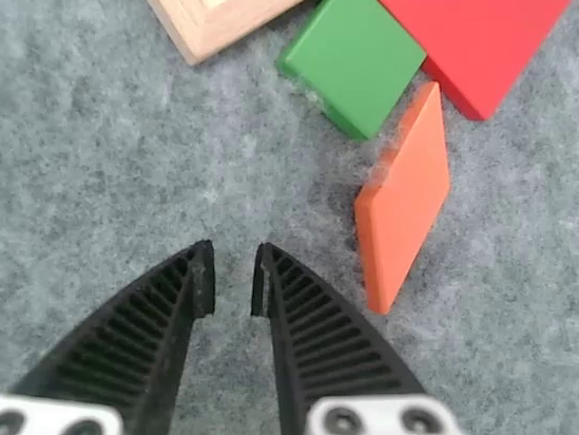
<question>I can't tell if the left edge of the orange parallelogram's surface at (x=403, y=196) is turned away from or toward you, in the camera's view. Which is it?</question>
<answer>toward</answer>
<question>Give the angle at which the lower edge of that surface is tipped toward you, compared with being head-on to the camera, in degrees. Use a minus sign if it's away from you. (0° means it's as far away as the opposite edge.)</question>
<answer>-2</answer>
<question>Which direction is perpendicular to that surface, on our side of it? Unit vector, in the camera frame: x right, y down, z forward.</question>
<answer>x=0.50, y=0.06, z=-0.87</answer>
